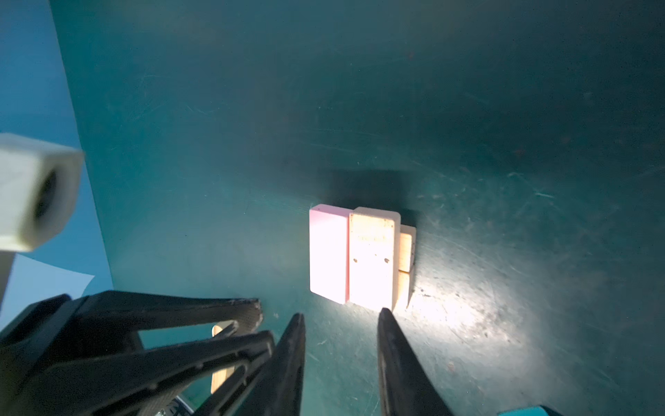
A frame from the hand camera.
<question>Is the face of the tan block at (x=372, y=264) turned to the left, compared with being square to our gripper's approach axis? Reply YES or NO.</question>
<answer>YES</answer>
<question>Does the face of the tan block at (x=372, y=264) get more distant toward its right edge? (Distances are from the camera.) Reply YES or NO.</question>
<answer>NO</answer>
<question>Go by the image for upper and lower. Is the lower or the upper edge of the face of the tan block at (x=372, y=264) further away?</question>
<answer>the lower edge</answer>
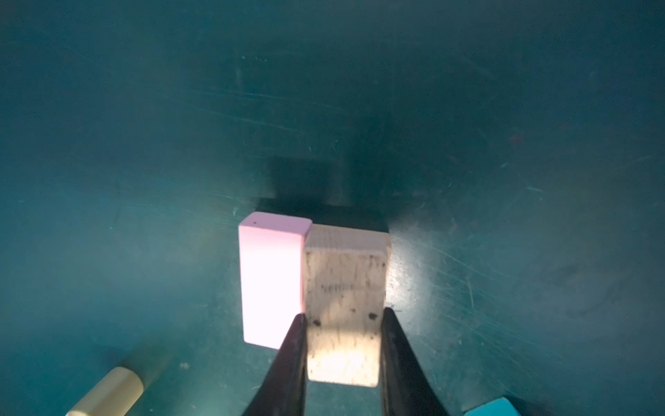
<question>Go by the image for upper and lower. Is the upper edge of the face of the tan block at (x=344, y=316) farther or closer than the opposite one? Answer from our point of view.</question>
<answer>closer</answer>
